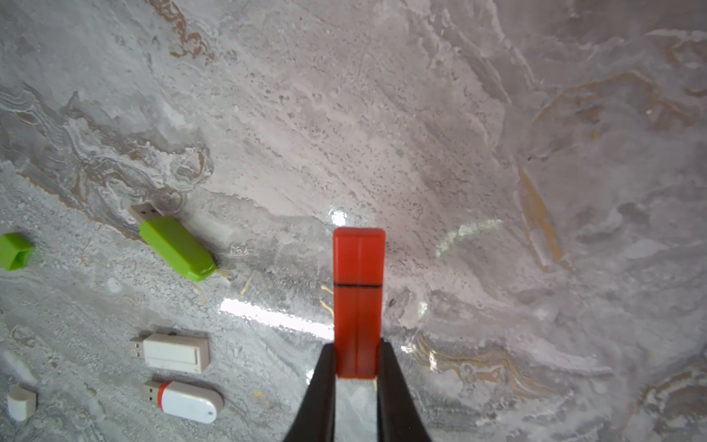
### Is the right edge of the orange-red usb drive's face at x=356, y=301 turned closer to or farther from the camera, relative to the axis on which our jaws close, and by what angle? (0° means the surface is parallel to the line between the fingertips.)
0°.

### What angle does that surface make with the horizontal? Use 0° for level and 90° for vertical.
9°.

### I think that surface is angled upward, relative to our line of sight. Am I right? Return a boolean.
False

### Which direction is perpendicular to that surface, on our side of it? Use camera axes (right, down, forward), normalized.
(-0.01, 0.24, -0.97)

